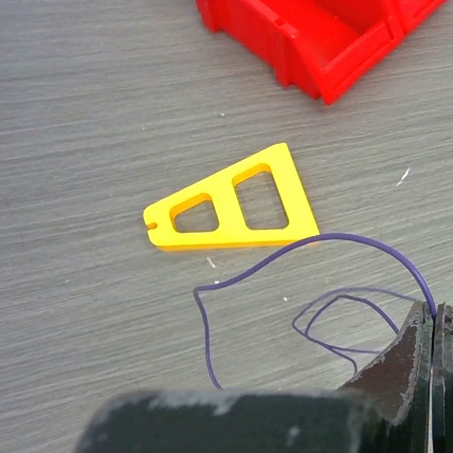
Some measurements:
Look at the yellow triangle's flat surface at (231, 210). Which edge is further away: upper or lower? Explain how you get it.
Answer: Normal (right, down, forward): [-0.17, -0.39, -0.91]
Result: Upper
